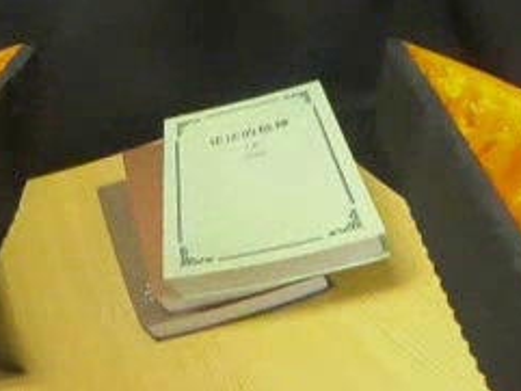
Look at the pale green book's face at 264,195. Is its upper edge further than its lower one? yes
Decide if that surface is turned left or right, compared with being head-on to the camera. left
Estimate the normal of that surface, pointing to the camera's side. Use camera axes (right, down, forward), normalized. (-0.34, -0.64, -0.69)
